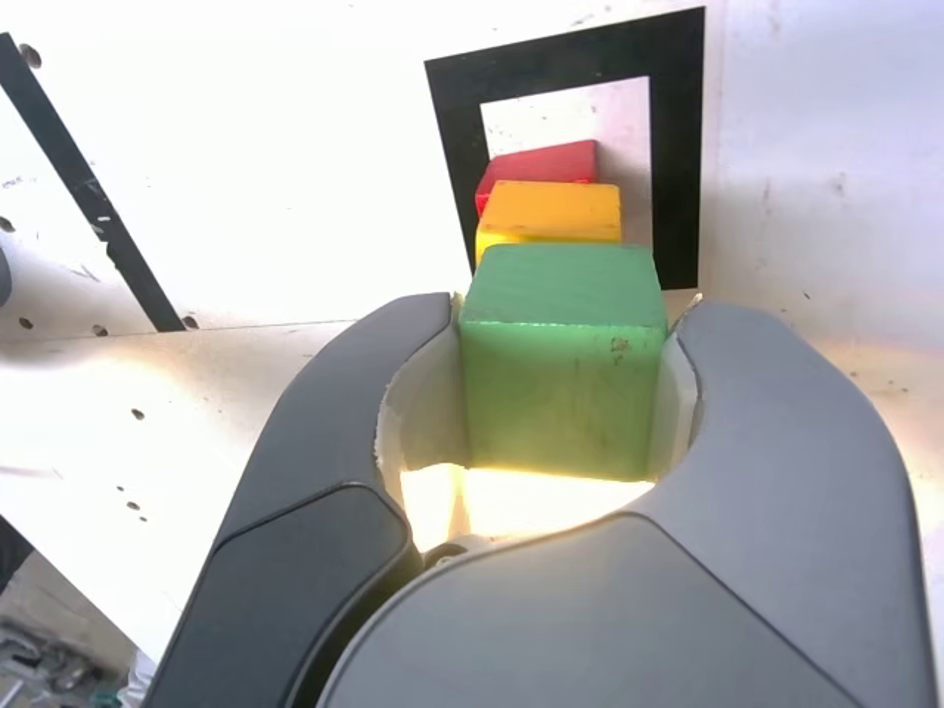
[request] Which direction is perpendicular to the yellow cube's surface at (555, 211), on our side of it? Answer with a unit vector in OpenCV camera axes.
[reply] x=-0.05, y=-0.77, z=-0.64
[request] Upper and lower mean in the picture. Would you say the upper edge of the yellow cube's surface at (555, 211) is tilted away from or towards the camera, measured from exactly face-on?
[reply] away
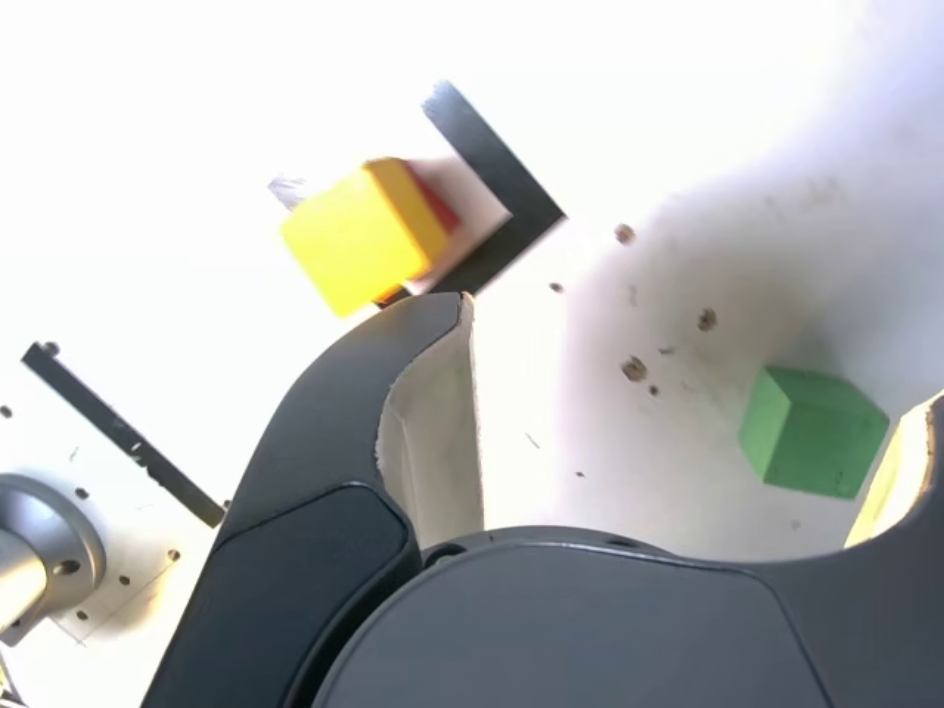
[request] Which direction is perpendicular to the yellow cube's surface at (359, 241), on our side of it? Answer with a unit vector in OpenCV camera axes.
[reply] x=-0.15, y=0.34, z=-0.93
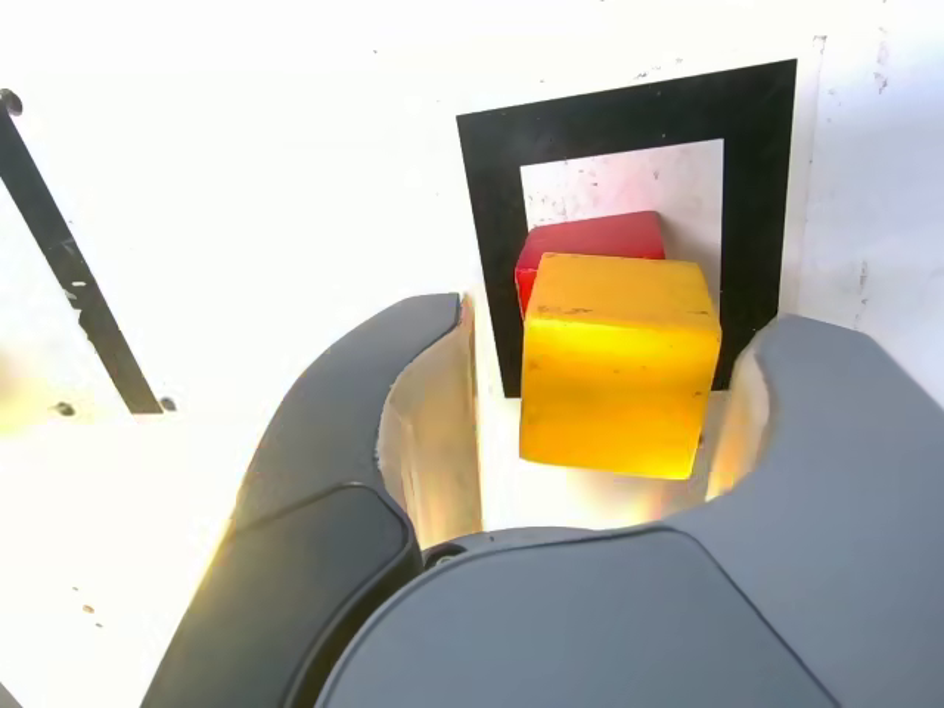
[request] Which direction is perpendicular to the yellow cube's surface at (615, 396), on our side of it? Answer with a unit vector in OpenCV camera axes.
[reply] x=-0.21, y=0.45, z=-0.87
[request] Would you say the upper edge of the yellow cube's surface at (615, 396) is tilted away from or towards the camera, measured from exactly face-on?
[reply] towards
